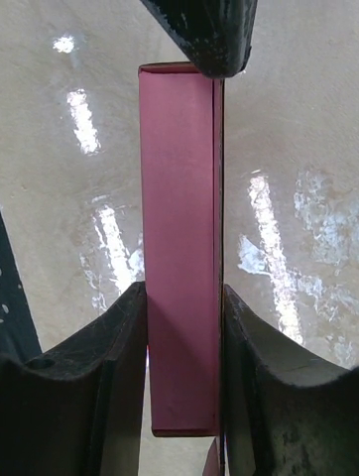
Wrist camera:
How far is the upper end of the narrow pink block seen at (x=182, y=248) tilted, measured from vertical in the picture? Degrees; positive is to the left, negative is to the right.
1
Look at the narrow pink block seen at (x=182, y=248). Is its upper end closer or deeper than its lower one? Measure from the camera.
closer
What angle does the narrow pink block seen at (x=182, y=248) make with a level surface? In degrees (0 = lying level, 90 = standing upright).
4°
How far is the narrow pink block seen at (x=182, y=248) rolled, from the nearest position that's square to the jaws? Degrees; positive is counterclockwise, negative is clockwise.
1
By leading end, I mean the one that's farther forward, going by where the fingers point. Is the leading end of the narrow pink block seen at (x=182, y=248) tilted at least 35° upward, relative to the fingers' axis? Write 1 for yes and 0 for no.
1
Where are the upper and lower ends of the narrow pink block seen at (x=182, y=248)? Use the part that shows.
(x=179, y=64) and (x=184, y=435)
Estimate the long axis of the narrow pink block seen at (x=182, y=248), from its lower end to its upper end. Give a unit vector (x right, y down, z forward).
(-0.01, -0.99, -0.17)
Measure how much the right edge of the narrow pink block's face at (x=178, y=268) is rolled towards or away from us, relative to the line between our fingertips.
towards by 4°
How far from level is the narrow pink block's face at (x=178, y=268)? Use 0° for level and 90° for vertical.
5°
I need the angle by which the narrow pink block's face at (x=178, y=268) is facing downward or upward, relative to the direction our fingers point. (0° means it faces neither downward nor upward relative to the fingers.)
up by 40°
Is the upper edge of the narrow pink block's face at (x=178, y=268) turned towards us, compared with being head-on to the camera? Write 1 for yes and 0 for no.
1
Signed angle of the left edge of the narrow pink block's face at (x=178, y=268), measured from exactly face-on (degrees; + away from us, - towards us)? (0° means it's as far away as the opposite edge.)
6
